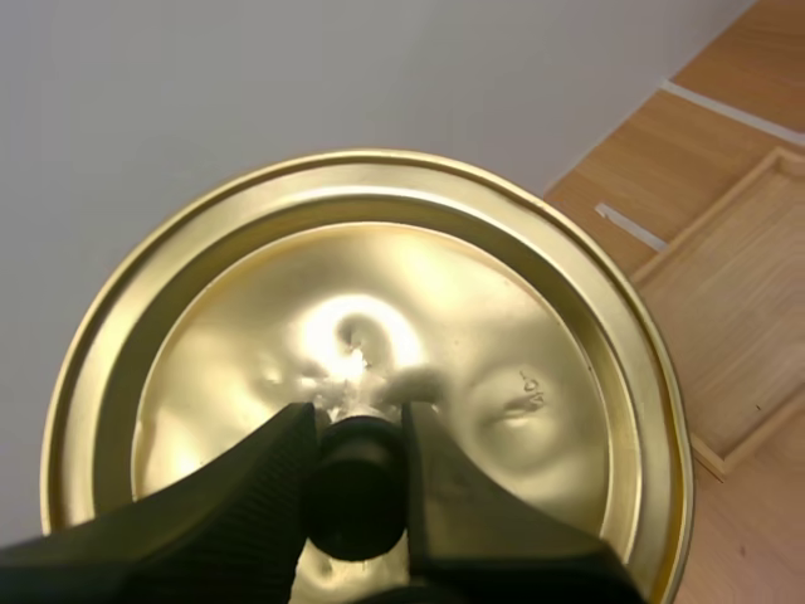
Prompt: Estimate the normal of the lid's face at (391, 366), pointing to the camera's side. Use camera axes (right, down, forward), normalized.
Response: x=-0.06, y=-0.06, z=-1.00

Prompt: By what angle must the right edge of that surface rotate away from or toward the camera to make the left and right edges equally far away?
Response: turn it away from the camera by 4 deg

